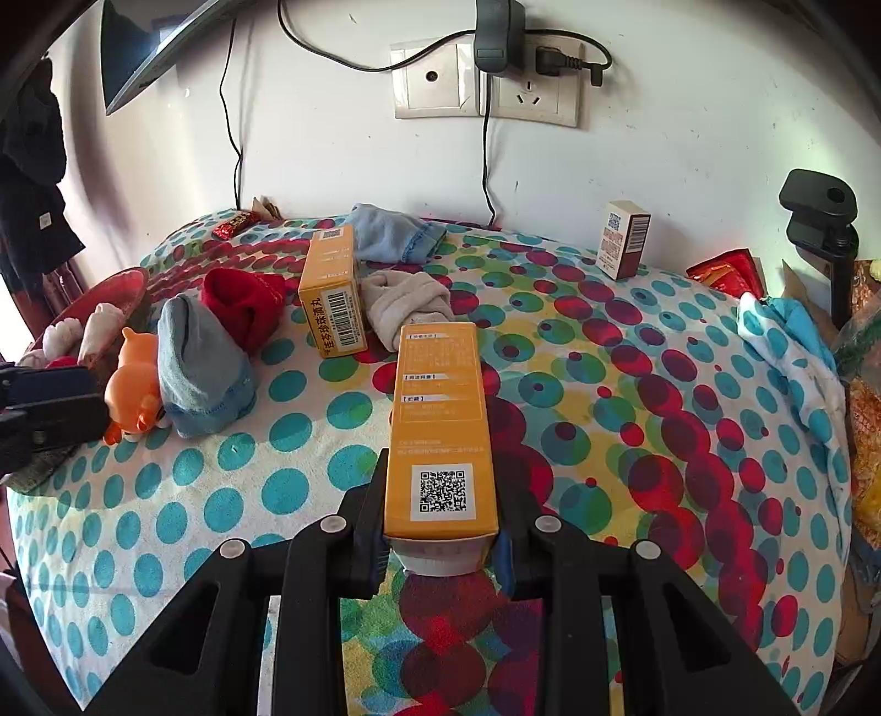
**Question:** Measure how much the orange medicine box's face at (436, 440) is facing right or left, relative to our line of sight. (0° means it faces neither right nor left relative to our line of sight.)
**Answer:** 4° left

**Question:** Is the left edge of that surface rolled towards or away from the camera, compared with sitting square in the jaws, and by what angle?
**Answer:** 3° away from the camera

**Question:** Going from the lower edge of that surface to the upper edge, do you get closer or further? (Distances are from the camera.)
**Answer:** Further

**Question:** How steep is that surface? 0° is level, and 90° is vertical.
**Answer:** 2°

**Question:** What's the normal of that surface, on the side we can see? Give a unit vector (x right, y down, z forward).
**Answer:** x=-0.05, y=-0.69, z=-0.72

